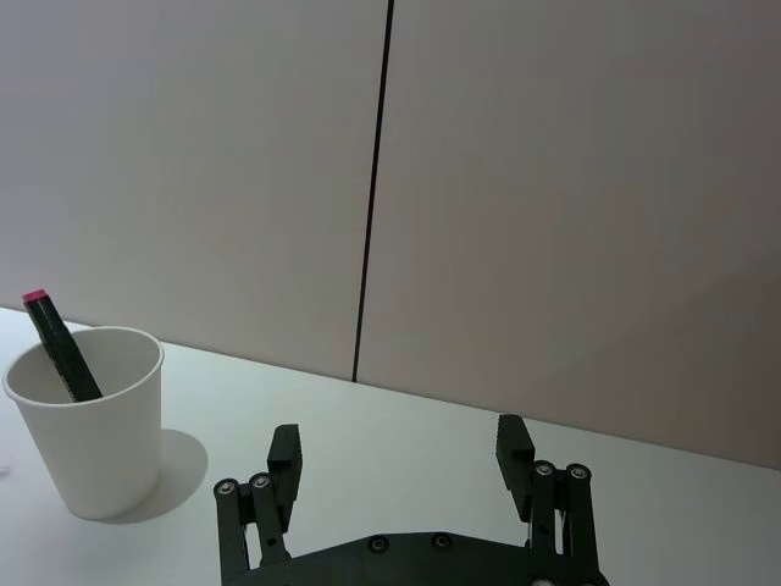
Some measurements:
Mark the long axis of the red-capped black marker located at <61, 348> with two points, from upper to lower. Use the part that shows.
<32, 292> and <90, 402>
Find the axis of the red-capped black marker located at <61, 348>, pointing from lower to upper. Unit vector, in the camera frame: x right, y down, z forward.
x=-0.25, y=-0.92, z=-0.31
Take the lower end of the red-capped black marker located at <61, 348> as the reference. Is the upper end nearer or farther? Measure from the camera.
Nearer
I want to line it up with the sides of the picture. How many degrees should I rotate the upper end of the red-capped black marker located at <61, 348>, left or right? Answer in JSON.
{"turn": "right", "degrees": 28}
